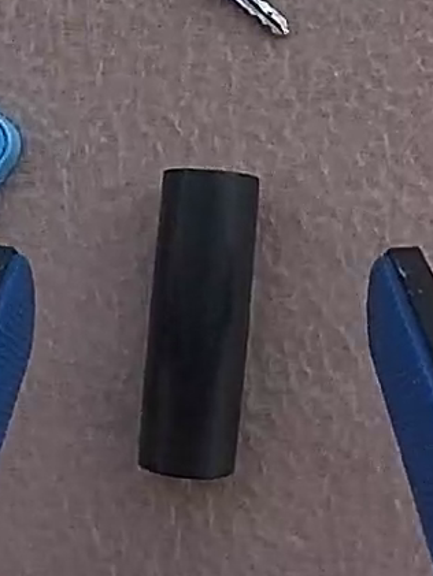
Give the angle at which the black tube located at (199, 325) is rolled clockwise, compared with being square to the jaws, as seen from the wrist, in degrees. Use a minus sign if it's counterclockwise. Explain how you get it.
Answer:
Ends: upper (210, 170); lower (187, 479)
Axis, lower to upper (right, down, forward): [0.07, -1.00, -0.04]
Fingers: [-0.02, -0.52, 0.86]
Result: 5
